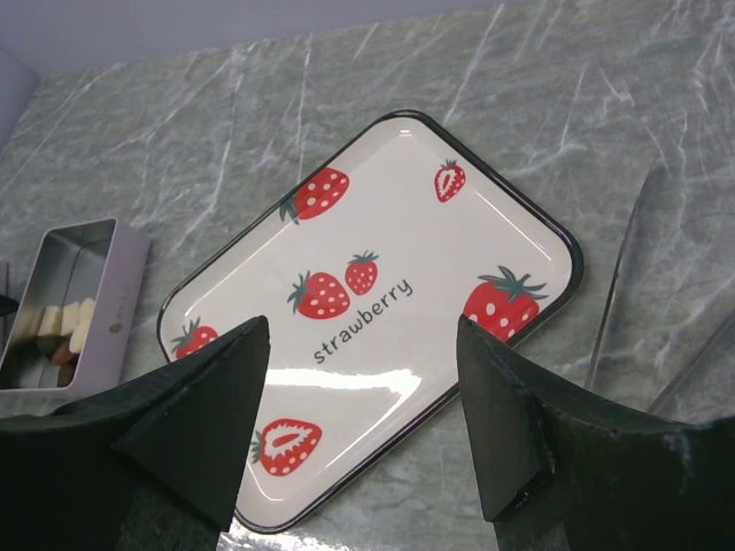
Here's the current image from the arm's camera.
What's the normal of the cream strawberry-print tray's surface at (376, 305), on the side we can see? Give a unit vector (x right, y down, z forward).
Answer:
[-0.34, -0.36, -0.87]
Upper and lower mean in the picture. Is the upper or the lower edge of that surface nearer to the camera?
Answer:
the lower edge
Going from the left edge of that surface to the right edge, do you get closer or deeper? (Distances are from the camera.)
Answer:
closer
